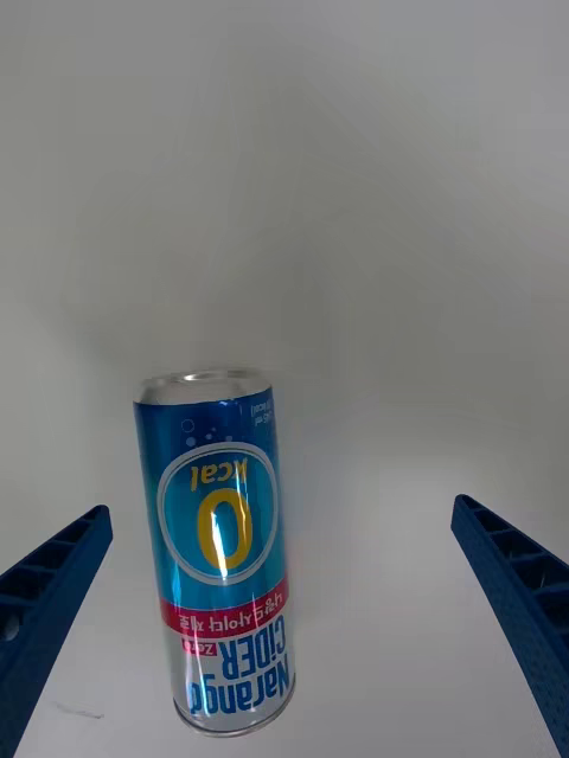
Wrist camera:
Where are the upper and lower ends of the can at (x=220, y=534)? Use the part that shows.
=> (x=210, y=370) and (x=232, y=735)
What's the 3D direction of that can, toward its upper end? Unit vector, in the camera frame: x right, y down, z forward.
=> x=-0.04, y=-0.99, z=-0.12
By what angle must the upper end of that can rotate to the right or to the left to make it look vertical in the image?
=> turn it 3 degrees to the right
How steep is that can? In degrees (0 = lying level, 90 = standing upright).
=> 1 degree
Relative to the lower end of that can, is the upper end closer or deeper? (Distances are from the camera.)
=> closer
